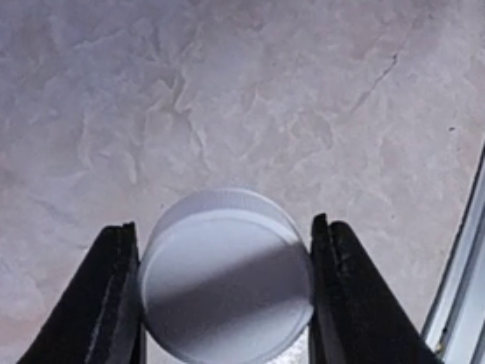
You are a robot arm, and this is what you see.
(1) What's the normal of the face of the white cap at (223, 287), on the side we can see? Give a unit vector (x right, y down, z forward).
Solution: (0.06, 0.13, -0.99)
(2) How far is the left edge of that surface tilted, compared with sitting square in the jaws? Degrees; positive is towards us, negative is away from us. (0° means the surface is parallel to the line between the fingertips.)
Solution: 2
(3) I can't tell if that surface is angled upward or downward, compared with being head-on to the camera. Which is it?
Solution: Down
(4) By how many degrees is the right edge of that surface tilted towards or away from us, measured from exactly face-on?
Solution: 2° away
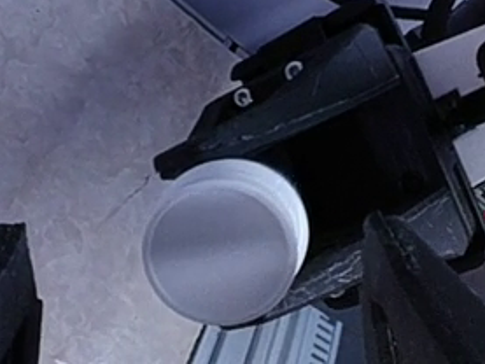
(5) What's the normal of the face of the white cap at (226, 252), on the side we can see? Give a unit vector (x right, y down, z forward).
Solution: (-0.04, 0.07, -1.00)
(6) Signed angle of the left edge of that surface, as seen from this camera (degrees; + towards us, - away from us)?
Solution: -4
